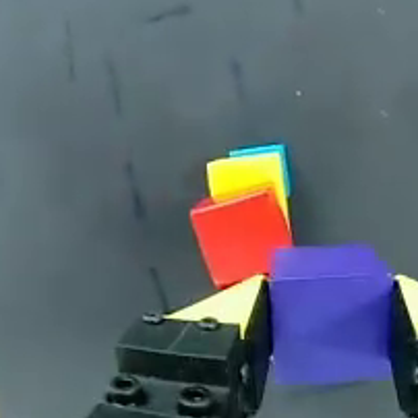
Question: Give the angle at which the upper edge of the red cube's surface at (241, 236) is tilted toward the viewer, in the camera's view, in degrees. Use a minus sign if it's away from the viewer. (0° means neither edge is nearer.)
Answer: 13

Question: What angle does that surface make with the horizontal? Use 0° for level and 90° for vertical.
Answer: 7 degrees

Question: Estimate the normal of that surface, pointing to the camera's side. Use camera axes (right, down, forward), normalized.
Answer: x=-0.09, y=0.16, z=-0.98

